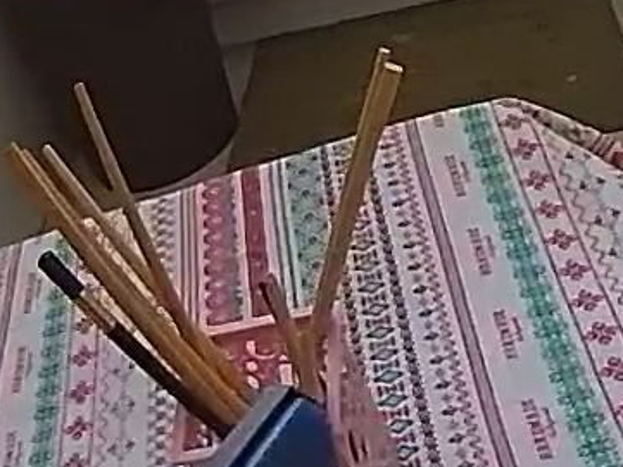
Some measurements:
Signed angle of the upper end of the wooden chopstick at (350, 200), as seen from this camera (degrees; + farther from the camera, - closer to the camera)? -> -24
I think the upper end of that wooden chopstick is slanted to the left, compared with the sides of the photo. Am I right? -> No
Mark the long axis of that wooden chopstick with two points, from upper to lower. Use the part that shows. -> (394, 50) and (312, 352)
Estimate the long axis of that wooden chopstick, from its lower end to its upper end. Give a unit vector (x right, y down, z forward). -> x=0.23, y=-0.87, z=-0.44
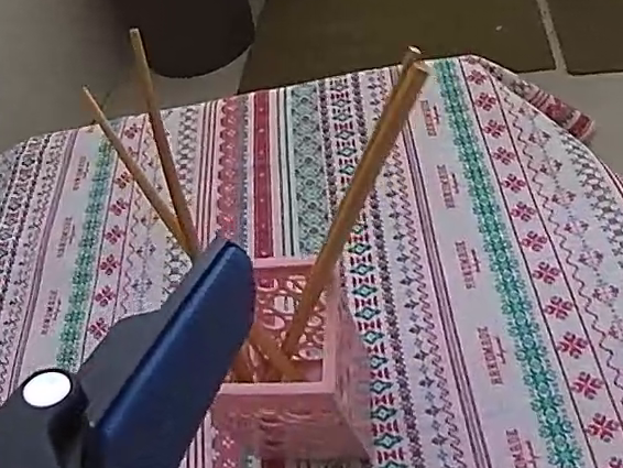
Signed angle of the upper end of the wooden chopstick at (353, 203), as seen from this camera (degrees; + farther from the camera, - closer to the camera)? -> -34
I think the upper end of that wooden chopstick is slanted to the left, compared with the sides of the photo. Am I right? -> No
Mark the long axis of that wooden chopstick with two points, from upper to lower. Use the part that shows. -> (424, 52) and (285, 353)
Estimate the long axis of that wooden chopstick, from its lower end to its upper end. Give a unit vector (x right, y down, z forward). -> x=0.33, y=-0.75, z=-0.58
